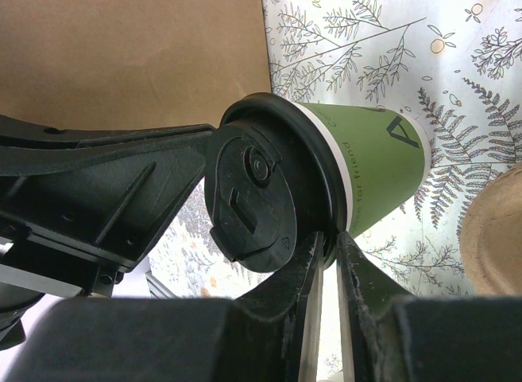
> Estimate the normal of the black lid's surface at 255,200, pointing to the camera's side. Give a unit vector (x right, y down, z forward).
(-0.74, 0.27, -0.61)
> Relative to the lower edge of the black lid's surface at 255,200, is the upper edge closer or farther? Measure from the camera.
Closer.
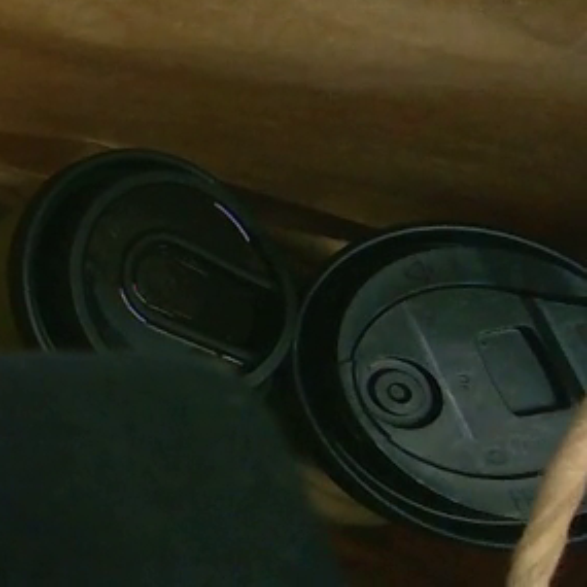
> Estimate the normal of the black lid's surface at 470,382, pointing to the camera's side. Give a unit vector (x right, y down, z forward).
(0.32, -0.07, -0.95)
